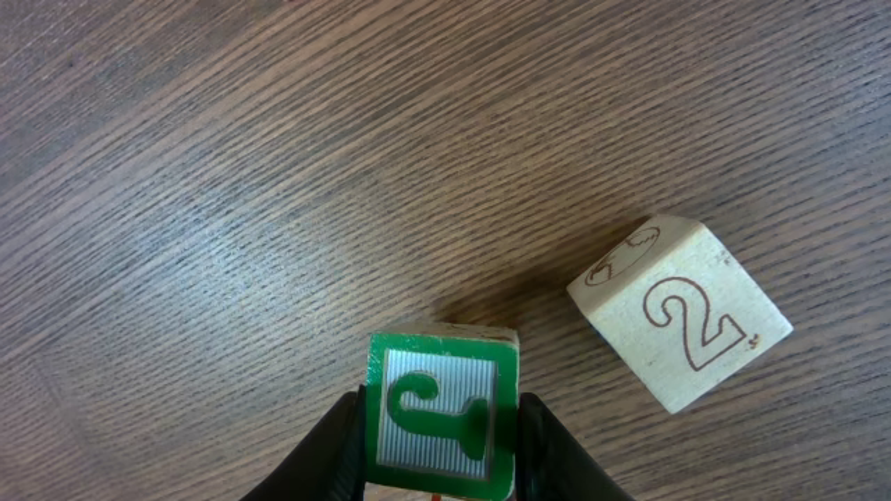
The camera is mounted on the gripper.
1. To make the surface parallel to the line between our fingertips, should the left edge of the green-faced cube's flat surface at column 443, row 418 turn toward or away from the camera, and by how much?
turn it toward the camera by 7 deg
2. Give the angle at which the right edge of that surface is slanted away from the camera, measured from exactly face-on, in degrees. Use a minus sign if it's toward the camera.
-8
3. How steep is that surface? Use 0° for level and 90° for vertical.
9 deg
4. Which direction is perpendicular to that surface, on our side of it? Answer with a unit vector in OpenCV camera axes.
(-0.12, -0.02, -0.99)
